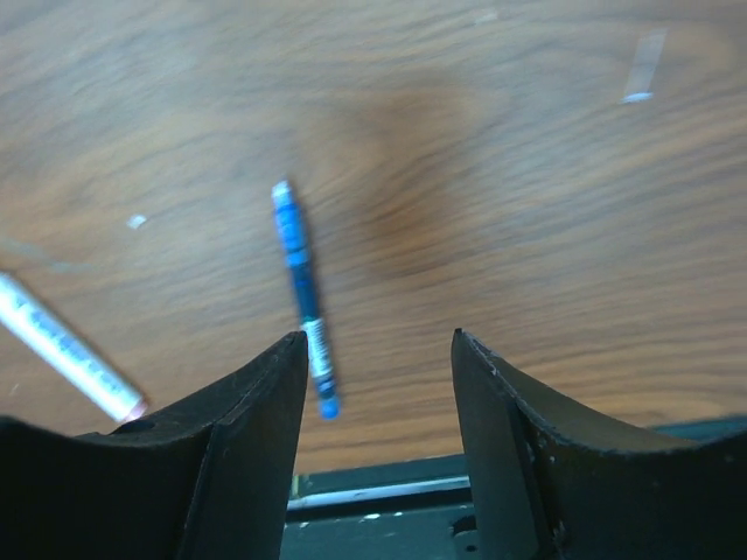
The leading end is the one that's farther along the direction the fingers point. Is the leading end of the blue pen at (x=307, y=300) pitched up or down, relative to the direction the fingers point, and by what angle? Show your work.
Ends: upper (x=281, y=181); lower (x=333, y=418)
Axis, lower to upper (right, down, forward): x=-0.13, y=-0.91, z=-0.40
Fingers: x=0.01, y=-0.76, z=0.65
Result: 64° up
